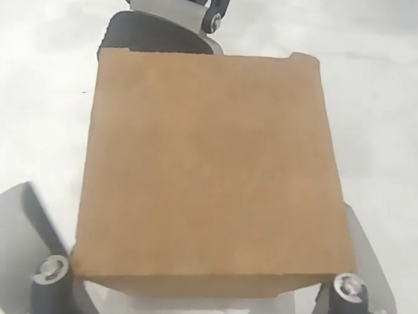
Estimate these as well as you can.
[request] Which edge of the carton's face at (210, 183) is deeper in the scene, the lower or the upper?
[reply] upper
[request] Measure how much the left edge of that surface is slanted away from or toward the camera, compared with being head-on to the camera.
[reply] toward by 3 degrees
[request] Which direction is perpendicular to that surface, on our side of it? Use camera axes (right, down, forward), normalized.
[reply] x=0.05, y=-0.43, z=-0.90
